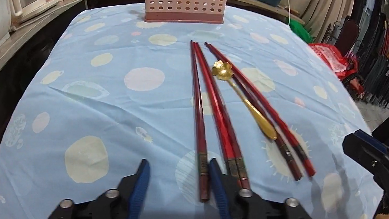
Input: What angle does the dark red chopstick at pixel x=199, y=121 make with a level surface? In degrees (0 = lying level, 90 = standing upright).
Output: 1°.
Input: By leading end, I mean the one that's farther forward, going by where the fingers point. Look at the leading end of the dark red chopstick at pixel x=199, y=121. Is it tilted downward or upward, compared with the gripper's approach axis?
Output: Up.
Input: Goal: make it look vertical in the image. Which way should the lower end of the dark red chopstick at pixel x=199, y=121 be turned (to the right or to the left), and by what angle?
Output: Turn it left by 5°.
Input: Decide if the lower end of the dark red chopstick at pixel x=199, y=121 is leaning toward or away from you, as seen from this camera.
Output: Toward.
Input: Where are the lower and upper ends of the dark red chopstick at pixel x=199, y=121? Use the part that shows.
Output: x=204, y=202 and x=191, y=41
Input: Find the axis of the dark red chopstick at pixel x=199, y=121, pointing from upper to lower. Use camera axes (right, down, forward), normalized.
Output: x=0.05, y=0.76, z=-0.64
